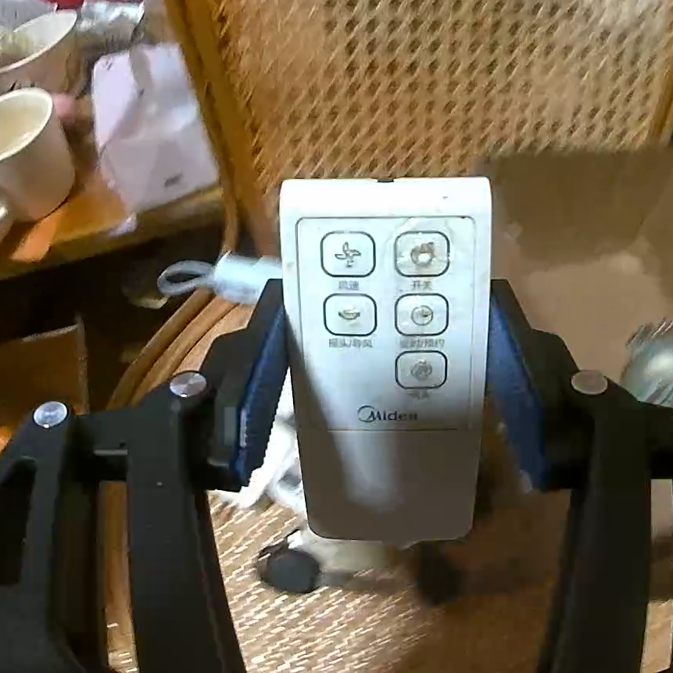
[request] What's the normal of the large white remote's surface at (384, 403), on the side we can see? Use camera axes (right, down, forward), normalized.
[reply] [-0.09, 0.26, -0.96]
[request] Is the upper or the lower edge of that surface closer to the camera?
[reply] upper
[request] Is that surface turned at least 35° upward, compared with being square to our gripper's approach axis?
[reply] no
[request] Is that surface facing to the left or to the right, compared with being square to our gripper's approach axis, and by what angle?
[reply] 0°
